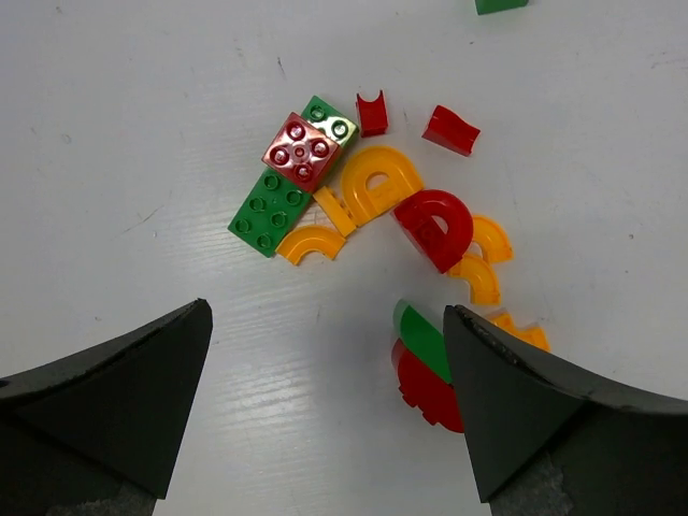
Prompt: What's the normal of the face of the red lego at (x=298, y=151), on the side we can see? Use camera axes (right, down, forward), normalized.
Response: (0.12, 0.10, -0.99)

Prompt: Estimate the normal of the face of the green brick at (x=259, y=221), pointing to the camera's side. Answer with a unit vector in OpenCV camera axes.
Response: (-0.05, 0.18, -0.98)

